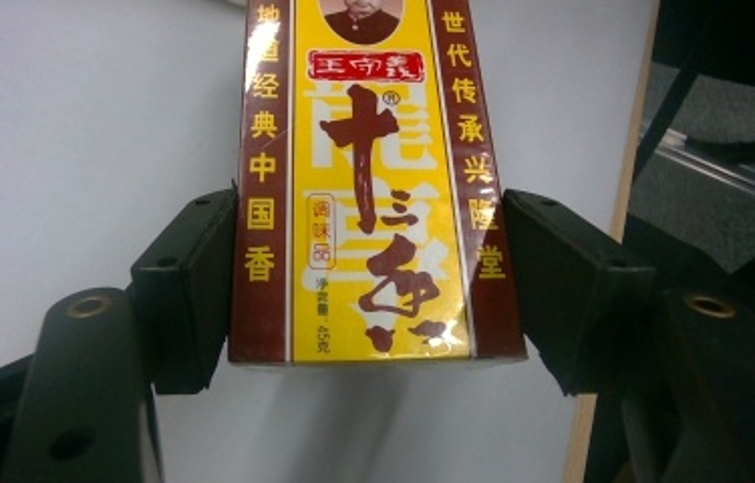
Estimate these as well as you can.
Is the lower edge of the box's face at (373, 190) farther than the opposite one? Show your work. Normal (right, down, forward): [0.17, -0.33, -0.93]
Result: no
